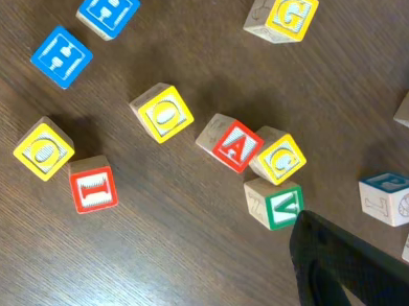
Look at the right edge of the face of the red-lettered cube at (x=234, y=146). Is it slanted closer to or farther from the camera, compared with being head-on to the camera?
Farther from the camera
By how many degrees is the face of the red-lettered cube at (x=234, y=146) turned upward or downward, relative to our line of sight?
Downward by 16 degrees
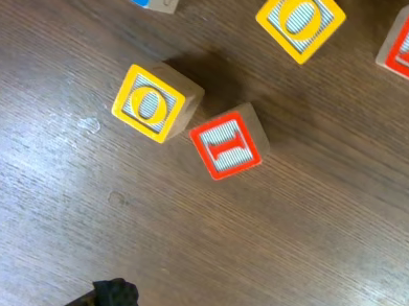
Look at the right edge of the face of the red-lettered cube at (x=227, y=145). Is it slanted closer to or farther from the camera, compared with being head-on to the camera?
Closer to the camera
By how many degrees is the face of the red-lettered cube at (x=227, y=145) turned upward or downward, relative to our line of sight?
Downward by 16 degrees
